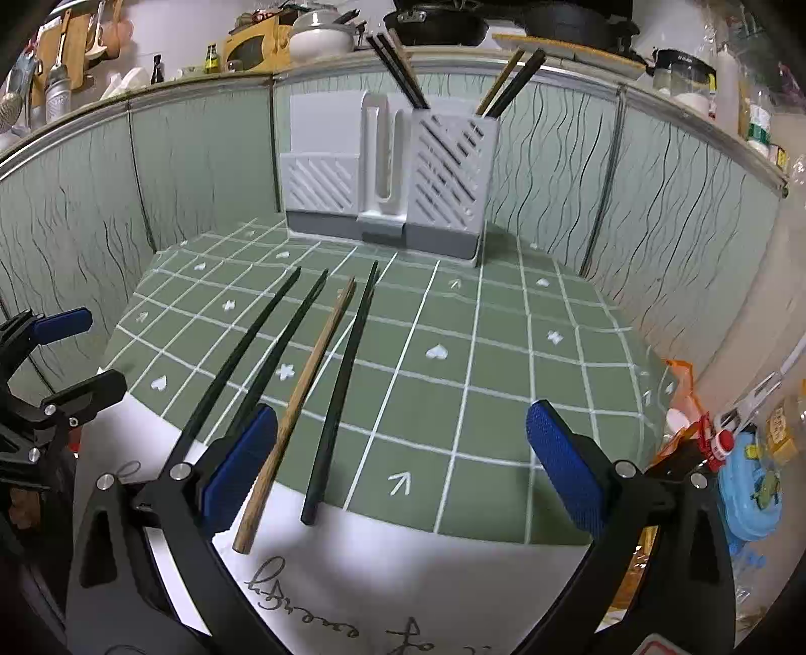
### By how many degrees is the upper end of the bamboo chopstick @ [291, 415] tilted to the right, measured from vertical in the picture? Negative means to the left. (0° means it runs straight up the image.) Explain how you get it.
Ends: upper [353, 278]; lower [240, 553]
Result: 22

